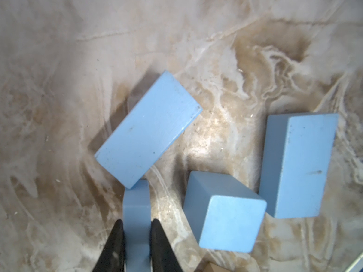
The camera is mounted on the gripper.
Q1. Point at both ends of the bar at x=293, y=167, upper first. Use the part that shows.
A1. x=300, y=113 and x=285, y=221

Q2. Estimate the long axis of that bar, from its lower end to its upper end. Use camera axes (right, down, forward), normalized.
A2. [-0.01, -0.98, -0.20]

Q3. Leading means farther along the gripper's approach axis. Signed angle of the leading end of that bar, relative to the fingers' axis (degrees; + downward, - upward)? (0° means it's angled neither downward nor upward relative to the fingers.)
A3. -75

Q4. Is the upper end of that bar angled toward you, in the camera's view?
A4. yes

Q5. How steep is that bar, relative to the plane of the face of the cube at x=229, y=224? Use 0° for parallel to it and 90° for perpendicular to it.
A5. 0 deg

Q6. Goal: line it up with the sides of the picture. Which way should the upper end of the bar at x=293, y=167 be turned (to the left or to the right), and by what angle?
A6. turn it 8 deg left

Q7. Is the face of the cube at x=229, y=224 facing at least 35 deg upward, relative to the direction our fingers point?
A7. no

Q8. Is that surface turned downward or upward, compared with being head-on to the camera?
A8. down

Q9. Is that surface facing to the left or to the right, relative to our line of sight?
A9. right

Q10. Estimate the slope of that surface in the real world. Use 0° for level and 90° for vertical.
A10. 0 deg

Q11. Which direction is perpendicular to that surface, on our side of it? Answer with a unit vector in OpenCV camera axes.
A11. [0.28, 0.19, -0.94]

